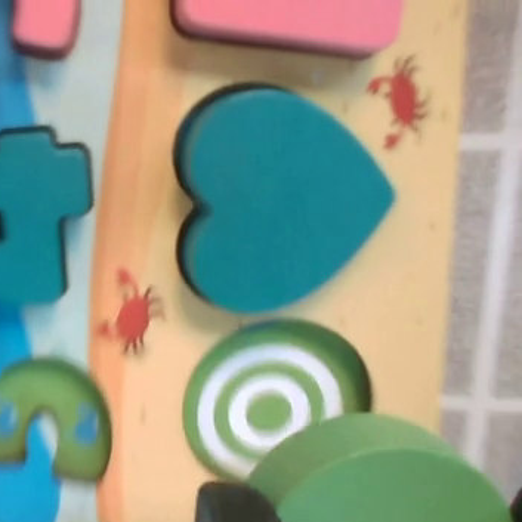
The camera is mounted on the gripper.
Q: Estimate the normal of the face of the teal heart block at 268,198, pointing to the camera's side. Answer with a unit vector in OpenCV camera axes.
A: [0.19, 0.25, -0.95]
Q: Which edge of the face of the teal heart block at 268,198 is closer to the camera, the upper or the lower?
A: upper
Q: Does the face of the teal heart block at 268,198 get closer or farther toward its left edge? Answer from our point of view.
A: closer
